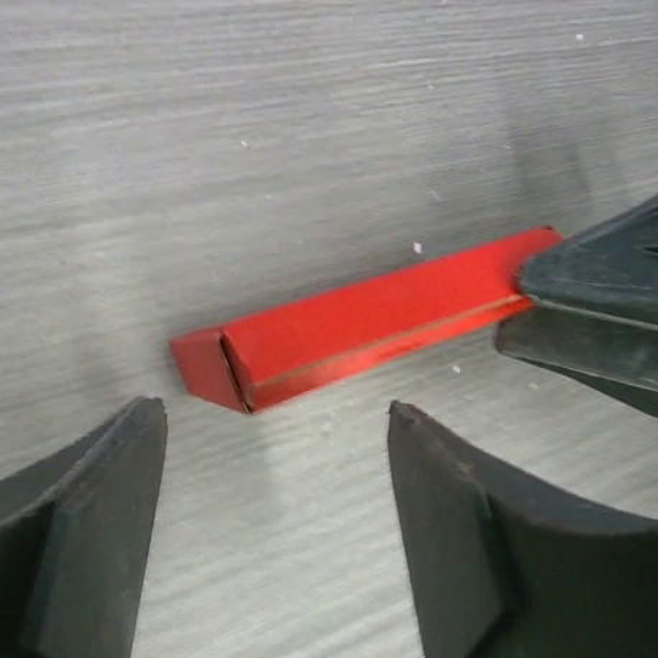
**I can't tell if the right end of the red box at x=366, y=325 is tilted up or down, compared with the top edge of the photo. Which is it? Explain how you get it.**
Ends: right x=564, y=253; left x=185, y=390
Result: Up.

